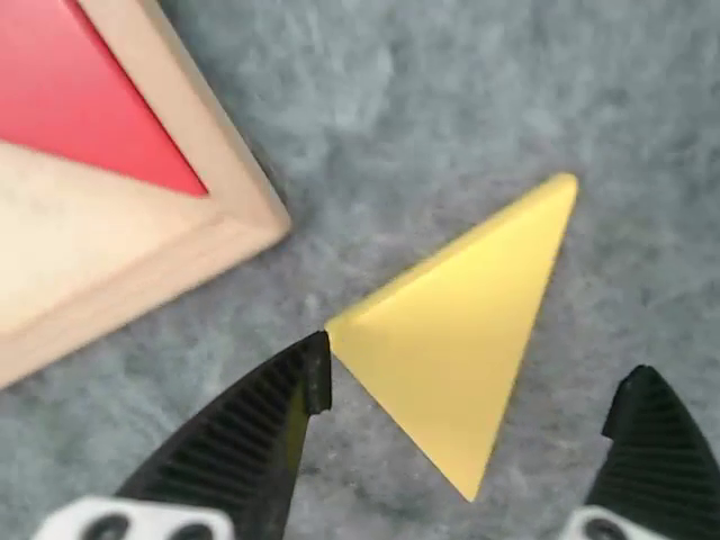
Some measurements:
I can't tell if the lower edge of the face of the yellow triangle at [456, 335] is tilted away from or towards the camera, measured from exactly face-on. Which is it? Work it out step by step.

Normal (right, down, forward): (-0.03, 0.43, -0.90)
Result: Away

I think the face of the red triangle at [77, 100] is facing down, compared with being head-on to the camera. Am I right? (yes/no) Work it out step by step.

Normal (right, down, forward): (-0.03, 0.42, -0.91)
Result: Yes

